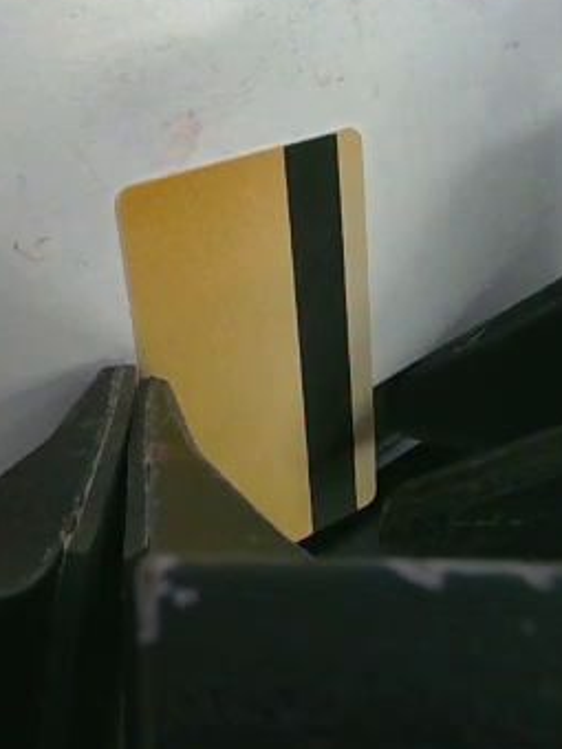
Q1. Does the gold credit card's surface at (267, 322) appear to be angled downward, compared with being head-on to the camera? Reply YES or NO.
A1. YES

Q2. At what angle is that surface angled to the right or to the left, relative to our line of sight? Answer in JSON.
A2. {"direction": "right", "degrees": 39}

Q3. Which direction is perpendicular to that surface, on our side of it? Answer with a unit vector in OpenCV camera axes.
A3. (0.61, 0.33, -0.72)

